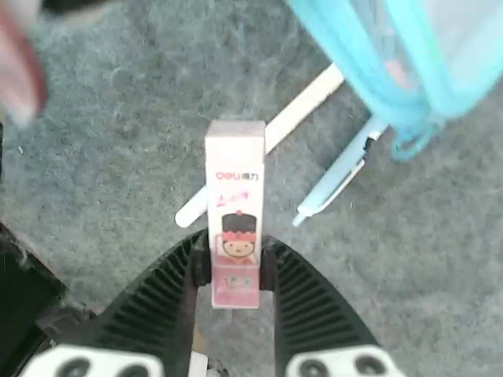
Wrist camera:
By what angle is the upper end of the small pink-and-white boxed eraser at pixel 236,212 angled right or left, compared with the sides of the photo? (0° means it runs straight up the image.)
left by 2°
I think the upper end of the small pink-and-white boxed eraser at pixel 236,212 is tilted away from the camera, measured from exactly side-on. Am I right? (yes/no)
no
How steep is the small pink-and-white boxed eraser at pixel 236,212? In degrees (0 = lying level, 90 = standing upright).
8°
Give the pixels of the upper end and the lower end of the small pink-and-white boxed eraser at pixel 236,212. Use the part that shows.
233,120 and 239,308
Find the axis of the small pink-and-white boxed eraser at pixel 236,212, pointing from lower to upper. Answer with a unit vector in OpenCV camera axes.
(-0.01, -0.89, -0.46)
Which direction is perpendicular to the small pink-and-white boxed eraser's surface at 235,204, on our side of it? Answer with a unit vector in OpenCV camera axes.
(-0.12, 0.46, -0.88)
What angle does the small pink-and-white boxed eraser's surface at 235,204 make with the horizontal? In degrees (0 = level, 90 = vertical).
13°
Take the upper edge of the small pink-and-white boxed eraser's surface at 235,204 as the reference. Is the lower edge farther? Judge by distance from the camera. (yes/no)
yes
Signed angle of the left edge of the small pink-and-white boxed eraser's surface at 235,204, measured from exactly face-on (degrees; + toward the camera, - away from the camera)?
-11
